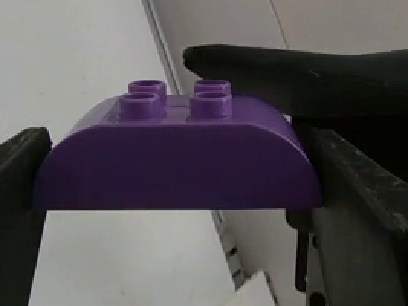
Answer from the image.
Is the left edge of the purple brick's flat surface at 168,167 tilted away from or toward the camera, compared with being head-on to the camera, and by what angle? away by 4°
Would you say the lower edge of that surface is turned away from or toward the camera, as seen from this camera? away
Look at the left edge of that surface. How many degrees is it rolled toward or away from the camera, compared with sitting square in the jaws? away by 1°
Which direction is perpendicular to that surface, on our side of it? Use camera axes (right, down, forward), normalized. x=-0.02, y=0.25, z=-0.97
